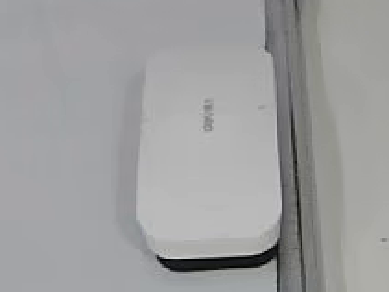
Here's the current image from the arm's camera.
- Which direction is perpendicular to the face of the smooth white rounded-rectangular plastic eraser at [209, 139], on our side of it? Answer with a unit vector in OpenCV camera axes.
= x=-0.12, y=-0.76, z=-0.64
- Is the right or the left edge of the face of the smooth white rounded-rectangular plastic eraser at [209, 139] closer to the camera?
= Right
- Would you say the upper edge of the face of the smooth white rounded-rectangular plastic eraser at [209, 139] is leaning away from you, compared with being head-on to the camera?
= Yes
